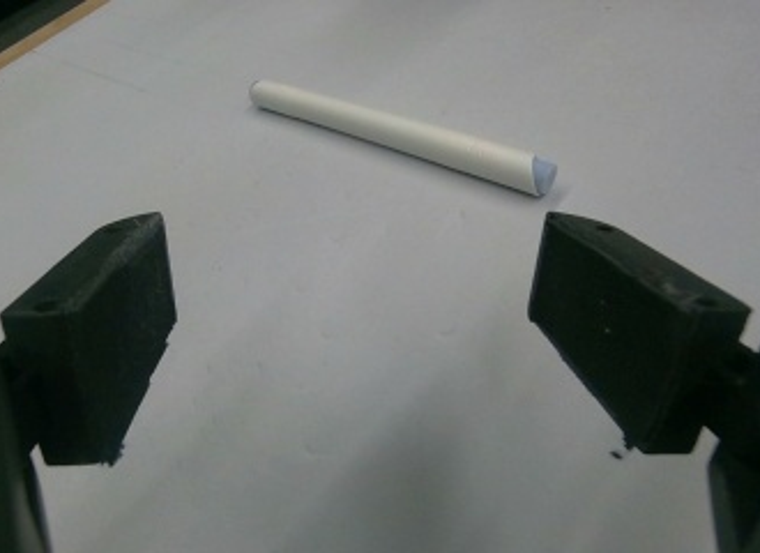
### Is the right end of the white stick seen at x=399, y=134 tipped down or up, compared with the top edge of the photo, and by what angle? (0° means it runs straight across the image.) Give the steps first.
Ends: right x=552, y=180; left x=251, y=89
Result: down by 17°

